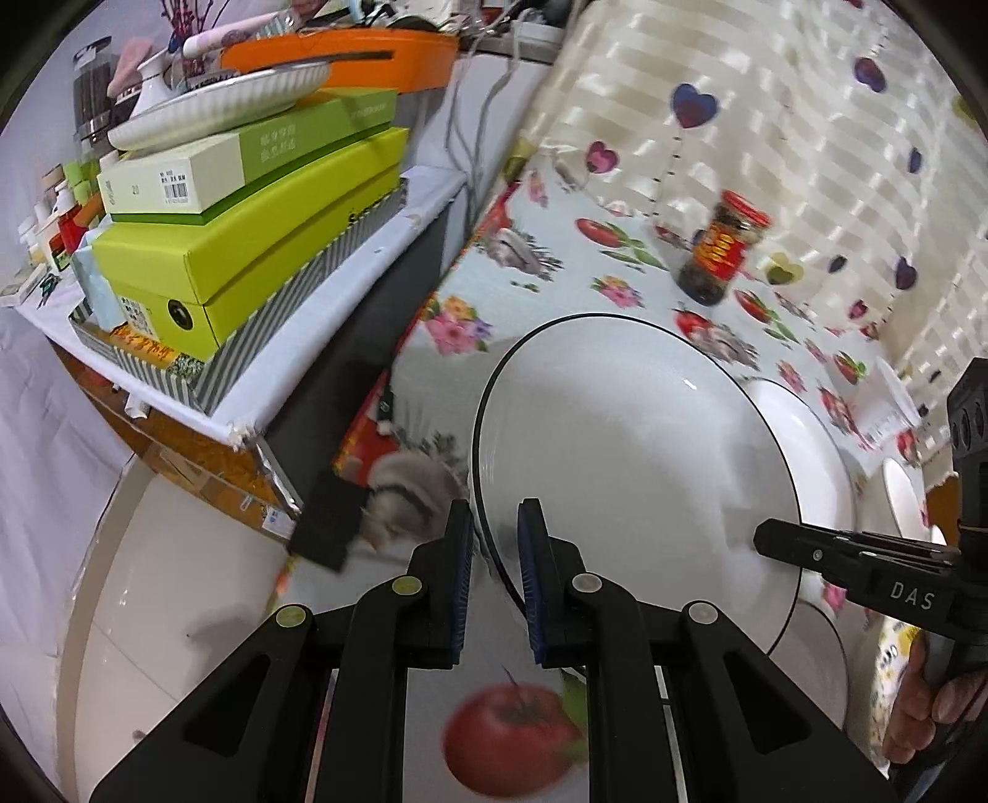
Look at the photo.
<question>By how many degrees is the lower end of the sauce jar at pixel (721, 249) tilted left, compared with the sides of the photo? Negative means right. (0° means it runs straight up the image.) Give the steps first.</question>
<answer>Ends: lower (694, 299); upper (746, 199)
Result: 28</answer>
